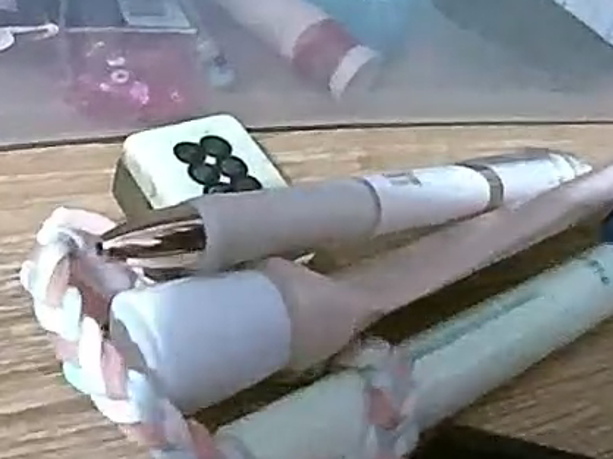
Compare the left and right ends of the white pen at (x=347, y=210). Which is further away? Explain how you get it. Ends: left (x=101, y=258); right (x=591, y=164)
Axis, right to left (right, down, forward): (-0.73, 0.15, -0.67)
Result: The right end.
